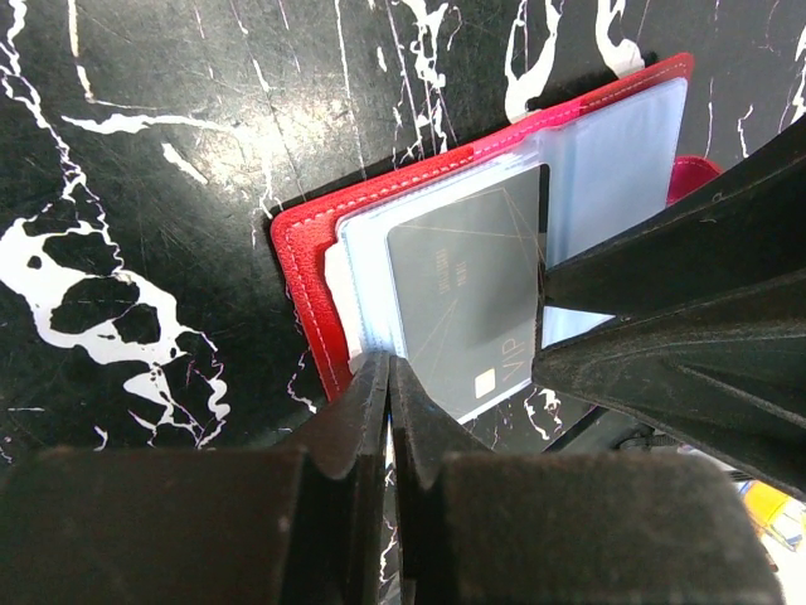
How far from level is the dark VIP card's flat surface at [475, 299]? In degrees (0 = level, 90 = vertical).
1°
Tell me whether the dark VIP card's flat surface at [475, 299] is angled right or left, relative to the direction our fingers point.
Right
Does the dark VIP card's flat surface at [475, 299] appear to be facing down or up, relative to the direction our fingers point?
Up
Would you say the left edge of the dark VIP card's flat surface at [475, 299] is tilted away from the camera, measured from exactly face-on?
No
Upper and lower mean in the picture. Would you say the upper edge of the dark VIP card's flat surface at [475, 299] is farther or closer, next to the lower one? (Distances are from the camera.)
Closer
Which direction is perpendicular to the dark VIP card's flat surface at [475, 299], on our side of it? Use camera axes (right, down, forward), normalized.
(0.55, 0.41, -0.73)
